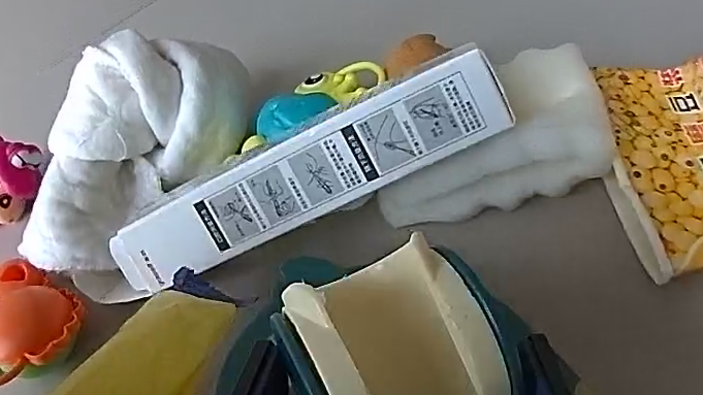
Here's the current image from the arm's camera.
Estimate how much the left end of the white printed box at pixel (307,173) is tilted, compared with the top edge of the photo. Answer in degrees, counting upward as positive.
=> -25
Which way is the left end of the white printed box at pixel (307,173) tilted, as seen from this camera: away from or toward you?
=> away
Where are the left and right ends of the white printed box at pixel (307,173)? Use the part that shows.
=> (117,266) and (500,85)
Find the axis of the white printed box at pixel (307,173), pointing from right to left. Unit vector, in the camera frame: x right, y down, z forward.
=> x=-0.88, y=0.40, z=0.24
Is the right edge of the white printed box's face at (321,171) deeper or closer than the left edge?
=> closer
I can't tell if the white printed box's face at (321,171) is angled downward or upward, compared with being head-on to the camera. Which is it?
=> down
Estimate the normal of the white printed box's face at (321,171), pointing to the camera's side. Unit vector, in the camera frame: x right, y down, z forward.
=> x=-0.12, y=0.33, z=-0.94
